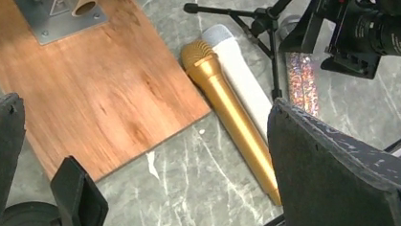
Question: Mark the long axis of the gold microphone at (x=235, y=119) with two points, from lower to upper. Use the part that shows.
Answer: (x=283, y=203) and (x=190, y=43)

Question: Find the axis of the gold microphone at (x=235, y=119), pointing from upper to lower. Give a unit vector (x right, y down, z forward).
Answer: (0.49, 0.87, -0.03)

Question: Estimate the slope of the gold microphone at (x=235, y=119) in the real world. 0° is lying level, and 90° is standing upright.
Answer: 6 degrees

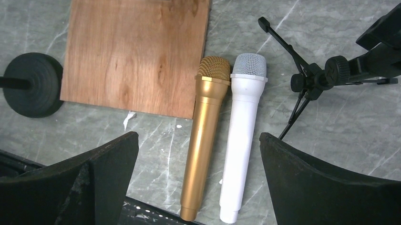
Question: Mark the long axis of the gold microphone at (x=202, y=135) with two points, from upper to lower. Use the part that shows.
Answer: (x=217, y=56) and (x=186, y=220)

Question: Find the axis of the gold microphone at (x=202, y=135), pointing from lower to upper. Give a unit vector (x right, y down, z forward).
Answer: (0.17, -0.97, -0.15)

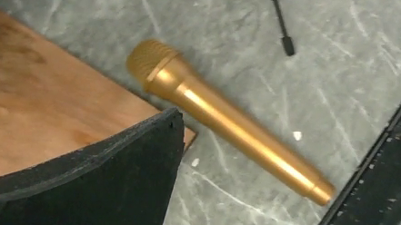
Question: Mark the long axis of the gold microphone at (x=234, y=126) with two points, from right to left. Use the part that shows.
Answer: (x=331, y=199) and (x=133, y=49)

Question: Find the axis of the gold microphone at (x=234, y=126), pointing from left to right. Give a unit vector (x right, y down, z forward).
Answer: (0.78, 0.62, -0.04)

